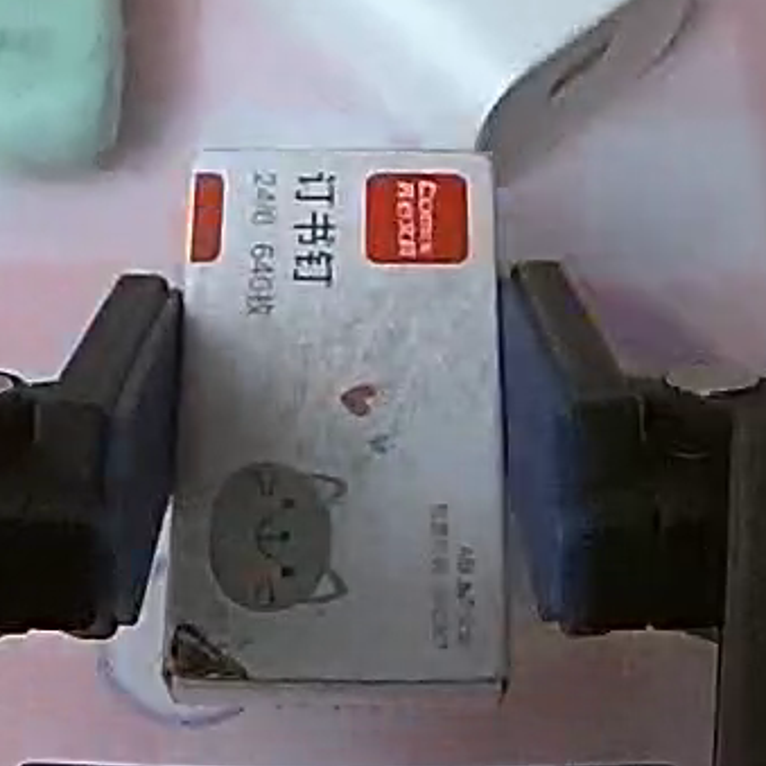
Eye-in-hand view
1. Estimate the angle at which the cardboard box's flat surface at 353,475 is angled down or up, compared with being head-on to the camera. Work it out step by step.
Normal (right, down, forward): (0.01, -0.34, -0.94)
Result: up by 17 degrees
